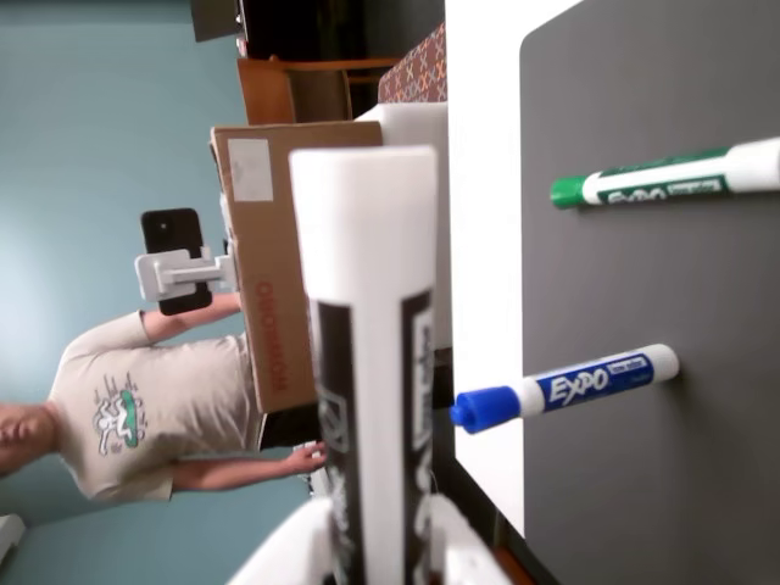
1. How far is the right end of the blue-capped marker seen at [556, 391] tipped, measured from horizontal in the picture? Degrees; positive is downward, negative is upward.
-15
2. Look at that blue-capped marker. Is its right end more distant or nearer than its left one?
more distant
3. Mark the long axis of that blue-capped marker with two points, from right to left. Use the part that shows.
[677, 357] and [451, 419]
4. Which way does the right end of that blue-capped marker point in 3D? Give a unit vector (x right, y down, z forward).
[0.94, -0.15, 0.32]
